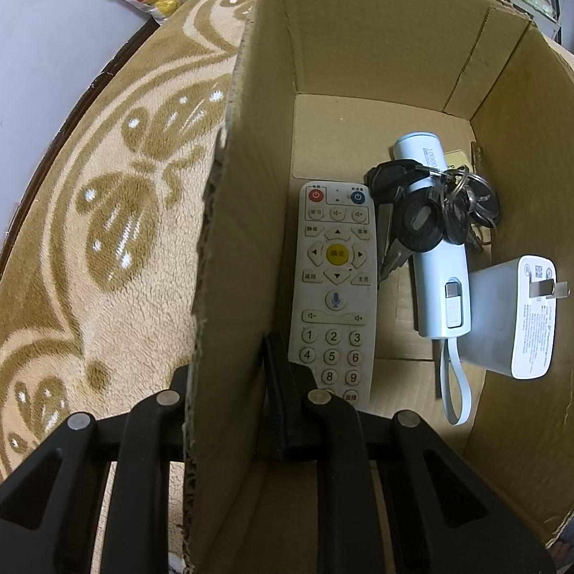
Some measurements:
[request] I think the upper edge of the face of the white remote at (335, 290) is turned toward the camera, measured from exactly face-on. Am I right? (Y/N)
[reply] N
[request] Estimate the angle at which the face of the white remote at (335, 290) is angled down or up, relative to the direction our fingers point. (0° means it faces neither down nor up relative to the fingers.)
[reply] 30 degrees up.
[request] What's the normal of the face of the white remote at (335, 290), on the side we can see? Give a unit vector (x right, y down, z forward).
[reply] (-0.02, -0.19, -0.98)
